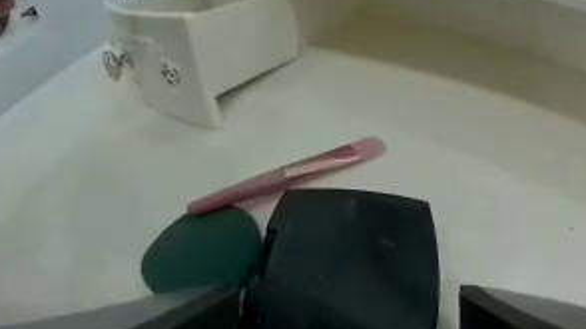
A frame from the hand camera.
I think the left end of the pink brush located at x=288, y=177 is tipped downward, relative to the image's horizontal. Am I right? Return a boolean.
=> true
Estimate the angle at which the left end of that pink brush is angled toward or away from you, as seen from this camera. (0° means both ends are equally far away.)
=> 3° toward
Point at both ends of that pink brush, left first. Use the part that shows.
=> x=188, y=212 and x=383, y=142
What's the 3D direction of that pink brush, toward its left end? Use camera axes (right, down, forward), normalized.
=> [-0.94, 0.33, -0.08]
